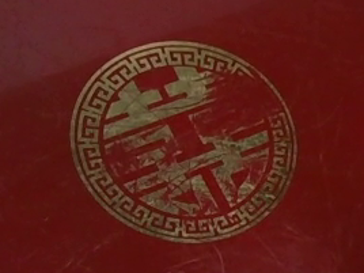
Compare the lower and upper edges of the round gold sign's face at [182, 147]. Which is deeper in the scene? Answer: Upper
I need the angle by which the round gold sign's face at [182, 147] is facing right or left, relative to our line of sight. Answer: Left by 14 degrees
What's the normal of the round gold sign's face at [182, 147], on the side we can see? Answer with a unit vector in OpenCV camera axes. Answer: x=-0.23, y=-0.18, z=-0.95
